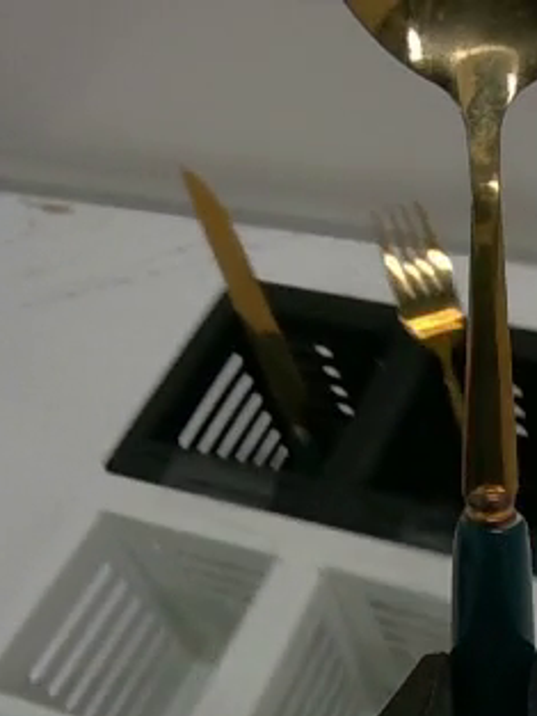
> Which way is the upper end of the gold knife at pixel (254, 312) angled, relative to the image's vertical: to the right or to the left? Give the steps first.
Ends: upper (192, 166); lower (310, 445)
Result: To the left
